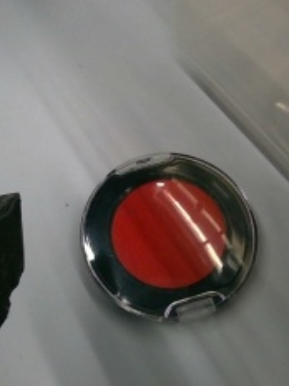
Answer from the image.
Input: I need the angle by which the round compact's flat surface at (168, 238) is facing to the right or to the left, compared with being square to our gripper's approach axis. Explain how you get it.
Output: Normal (right, down, forward): x=-0.01, y=-0.41, z=-0.91
Fingers: x=-0.05, y=-0.33, z=0.94
Result: To the left by 5°
